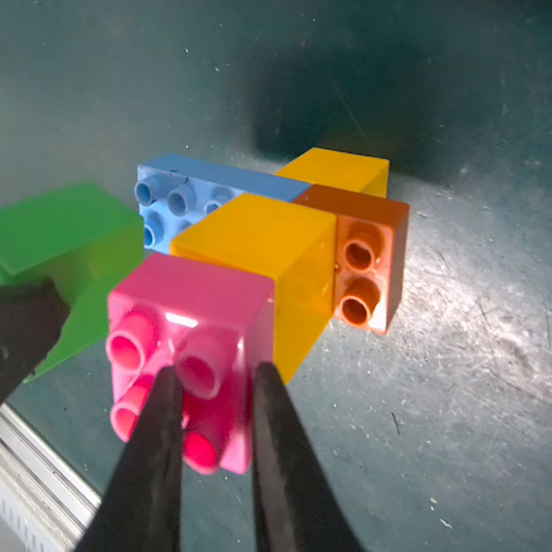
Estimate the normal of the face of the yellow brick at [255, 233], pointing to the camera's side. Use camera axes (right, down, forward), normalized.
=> x=0.11, y=-0.84, z=-0.53
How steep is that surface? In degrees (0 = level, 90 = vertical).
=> 87°
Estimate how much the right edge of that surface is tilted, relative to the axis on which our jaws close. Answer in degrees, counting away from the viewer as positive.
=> 2
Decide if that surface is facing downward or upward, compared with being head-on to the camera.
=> upward
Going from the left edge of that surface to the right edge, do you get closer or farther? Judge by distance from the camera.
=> farther
